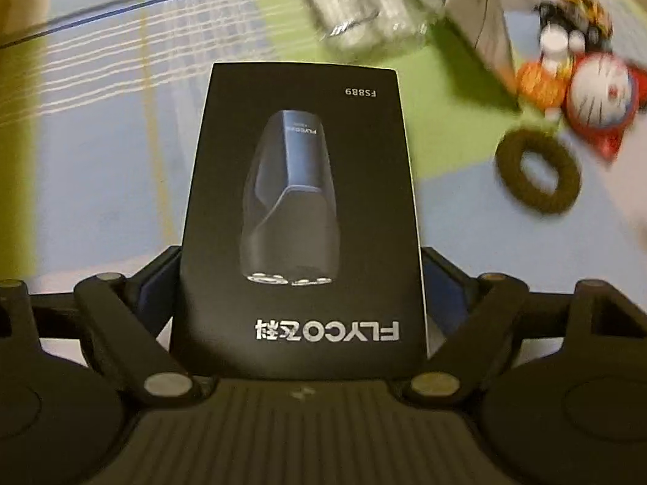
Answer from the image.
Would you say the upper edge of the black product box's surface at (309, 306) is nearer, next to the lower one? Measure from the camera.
No.
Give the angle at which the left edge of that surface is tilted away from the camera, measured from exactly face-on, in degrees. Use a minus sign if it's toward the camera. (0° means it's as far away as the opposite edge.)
-3
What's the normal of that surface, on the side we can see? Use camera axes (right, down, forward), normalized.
[0.07, -0.39, -0.92]
